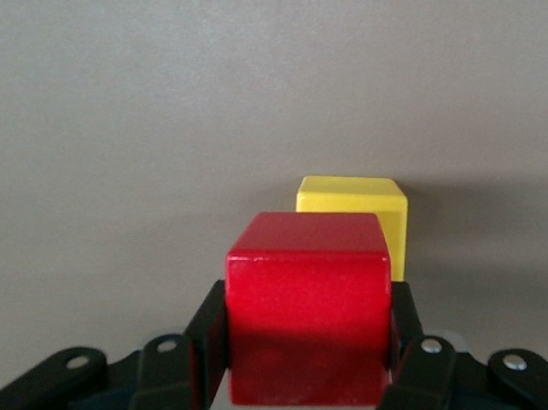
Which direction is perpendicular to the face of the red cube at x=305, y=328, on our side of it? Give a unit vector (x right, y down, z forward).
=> (-0.15, 0.16, -0.97)
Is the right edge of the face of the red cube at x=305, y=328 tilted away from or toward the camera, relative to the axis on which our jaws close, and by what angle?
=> toward the camera by 1°
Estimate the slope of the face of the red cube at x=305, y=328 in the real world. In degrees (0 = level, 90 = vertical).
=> 4°
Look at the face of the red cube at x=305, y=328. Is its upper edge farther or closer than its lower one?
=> closer
